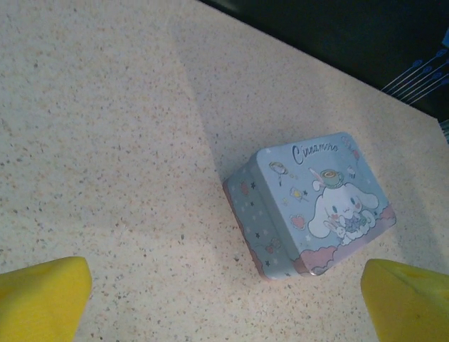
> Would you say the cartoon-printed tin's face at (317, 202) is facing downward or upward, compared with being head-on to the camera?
upward
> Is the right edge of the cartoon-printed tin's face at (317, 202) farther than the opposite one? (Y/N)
Y
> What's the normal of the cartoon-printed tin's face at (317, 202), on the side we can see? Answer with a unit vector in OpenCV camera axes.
[0.46, -0.41, -0.79]
